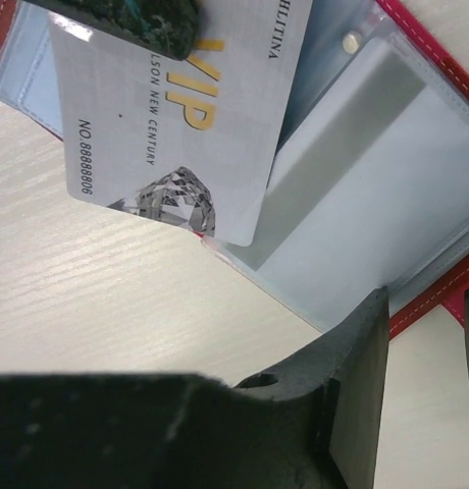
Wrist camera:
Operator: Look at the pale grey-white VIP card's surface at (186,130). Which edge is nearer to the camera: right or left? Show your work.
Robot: Normal (right, down, forward): [-0.36, 0.49, -0.79]
Result: right
